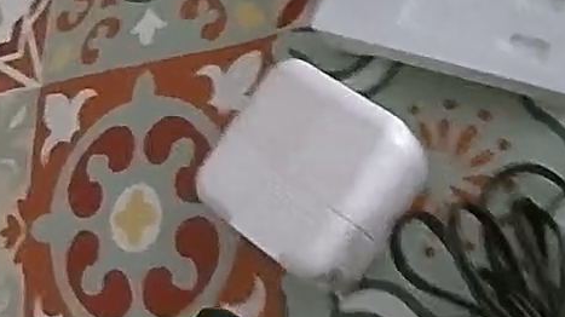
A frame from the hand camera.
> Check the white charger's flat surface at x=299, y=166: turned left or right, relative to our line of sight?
Left.
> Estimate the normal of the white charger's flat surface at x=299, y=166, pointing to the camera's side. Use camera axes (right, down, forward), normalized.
(-0.37, -0.32, -0.87)
